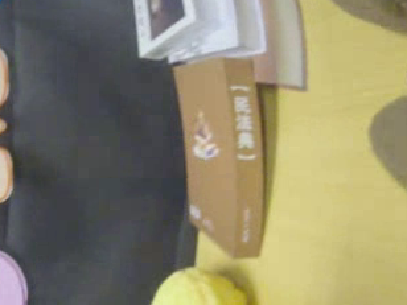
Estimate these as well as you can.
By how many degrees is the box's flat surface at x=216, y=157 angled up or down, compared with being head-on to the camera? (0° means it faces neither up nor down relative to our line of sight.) 5° down.
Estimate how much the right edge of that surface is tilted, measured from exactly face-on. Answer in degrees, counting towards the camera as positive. 68
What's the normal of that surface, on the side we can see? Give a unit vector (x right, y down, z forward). x=-0.94, y=0.04, z=-0.34
